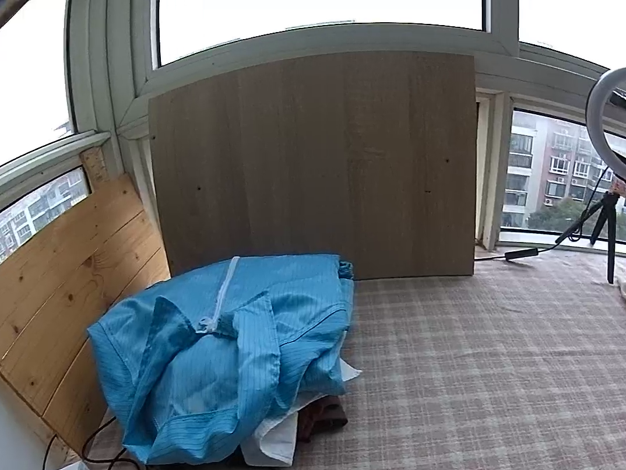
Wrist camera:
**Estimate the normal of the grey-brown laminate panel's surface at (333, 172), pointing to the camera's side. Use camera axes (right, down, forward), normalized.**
[-0.10, 0.16, -0.98]

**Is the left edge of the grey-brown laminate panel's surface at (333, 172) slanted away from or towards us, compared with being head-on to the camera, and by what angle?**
away from us by 3 deg

